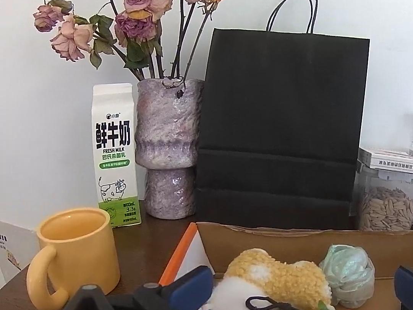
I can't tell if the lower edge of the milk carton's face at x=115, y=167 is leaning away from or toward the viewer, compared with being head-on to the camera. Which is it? Away
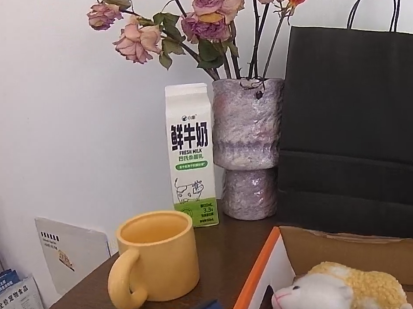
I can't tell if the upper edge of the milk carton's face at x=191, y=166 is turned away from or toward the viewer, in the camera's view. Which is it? Toward
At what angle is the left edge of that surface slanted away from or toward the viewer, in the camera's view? 6° toward
